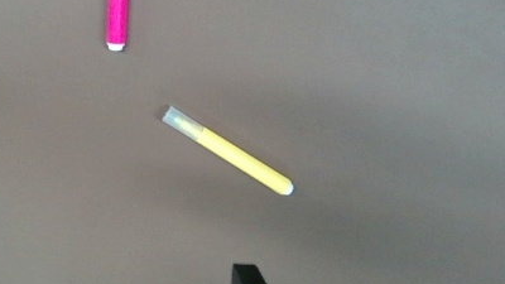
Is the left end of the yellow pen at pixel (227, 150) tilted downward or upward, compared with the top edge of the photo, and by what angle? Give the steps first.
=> Ends: left (165, 112); right (292, 191)
Result: 32° up.
